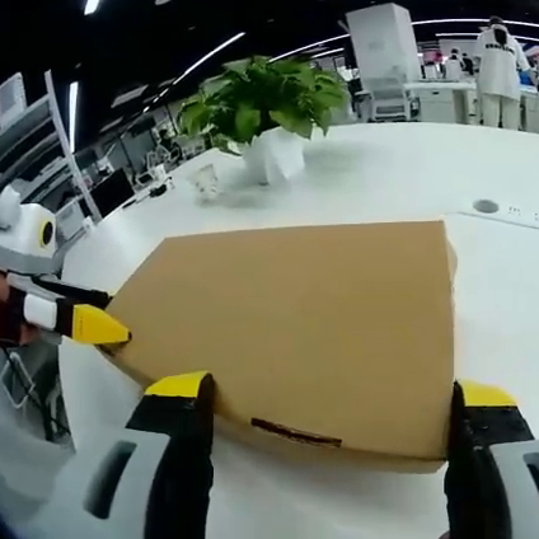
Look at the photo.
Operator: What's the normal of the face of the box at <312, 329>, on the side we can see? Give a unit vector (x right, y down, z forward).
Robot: x=-0.36, y=-0.73, z=-0.58
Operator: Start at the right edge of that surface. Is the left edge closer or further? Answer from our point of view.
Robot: Further.
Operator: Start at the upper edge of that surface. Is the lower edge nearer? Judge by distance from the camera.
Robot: Yes.
